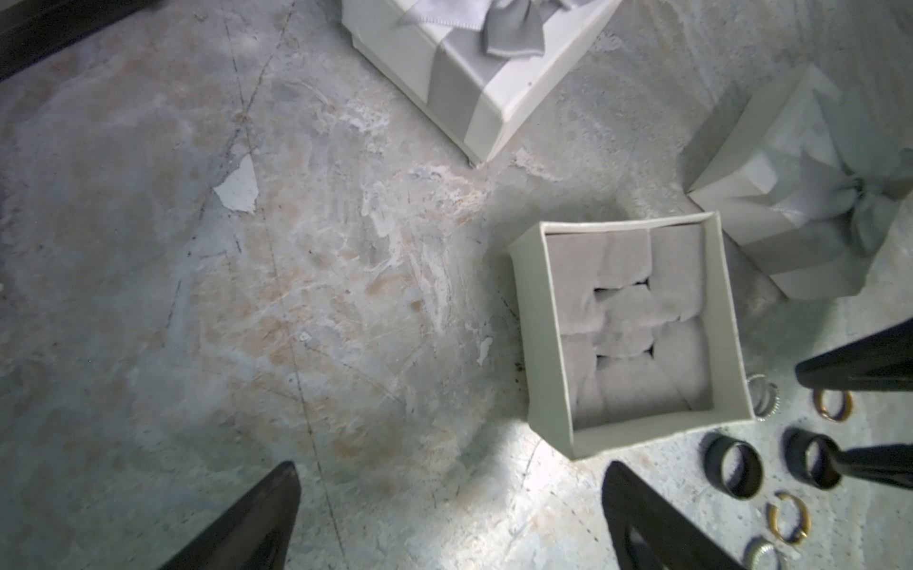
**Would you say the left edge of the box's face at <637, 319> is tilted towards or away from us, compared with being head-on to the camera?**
Towards.

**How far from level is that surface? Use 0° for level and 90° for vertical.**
5 deg.

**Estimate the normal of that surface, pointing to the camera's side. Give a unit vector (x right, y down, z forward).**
(0.13, -0.07, -0.99)

